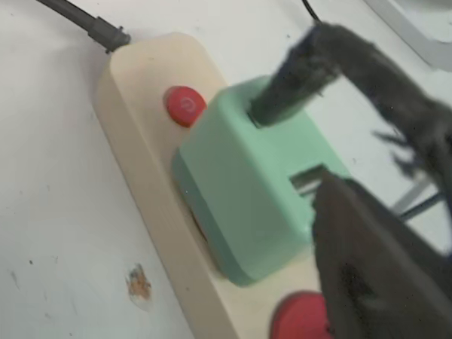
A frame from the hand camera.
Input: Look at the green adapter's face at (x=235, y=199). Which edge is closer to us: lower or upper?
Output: upper
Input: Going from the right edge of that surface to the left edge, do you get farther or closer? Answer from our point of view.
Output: farther
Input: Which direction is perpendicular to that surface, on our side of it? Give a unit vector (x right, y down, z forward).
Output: x=-0.77, y=0.31, z=-0.57
